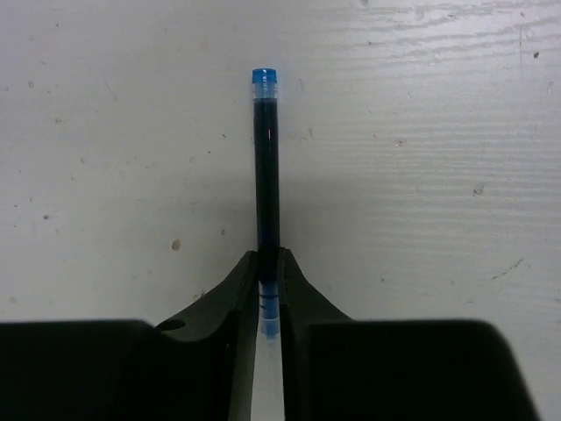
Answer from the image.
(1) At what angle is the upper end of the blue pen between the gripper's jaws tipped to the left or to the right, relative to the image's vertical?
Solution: 1° to the left
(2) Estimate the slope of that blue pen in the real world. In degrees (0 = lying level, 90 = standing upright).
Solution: 3°
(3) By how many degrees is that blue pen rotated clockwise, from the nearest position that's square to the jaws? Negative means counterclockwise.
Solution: 0
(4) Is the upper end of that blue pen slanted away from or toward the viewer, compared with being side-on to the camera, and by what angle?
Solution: 10° toward the viewer
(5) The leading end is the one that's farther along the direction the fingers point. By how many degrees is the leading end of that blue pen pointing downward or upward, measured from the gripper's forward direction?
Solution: 50° upward
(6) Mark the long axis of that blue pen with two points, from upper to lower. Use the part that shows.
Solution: <264, 68> and <270, 339>
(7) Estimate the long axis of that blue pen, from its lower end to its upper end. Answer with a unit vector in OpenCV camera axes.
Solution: (-0.02, -0.99, -0.17)
